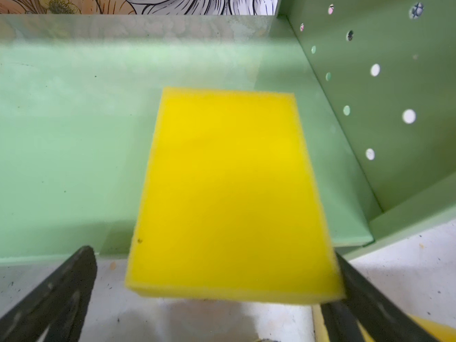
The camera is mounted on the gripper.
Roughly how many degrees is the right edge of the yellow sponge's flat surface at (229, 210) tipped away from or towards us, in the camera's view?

6° away from us

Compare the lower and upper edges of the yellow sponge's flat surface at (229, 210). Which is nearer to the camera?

the lower edge

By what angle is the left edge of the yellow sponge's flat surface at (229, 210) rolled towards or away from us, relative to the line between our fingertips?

0°

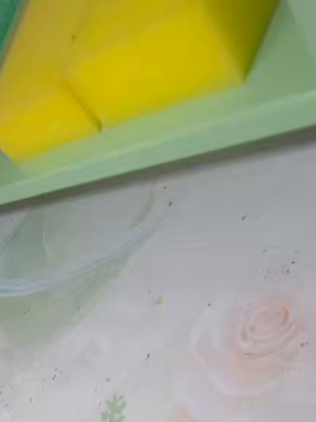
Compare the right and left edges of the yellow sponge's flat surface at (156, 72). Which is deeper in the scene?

the left edge

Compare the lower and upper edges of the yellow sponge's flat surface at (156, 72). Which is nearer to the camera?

the upper edge

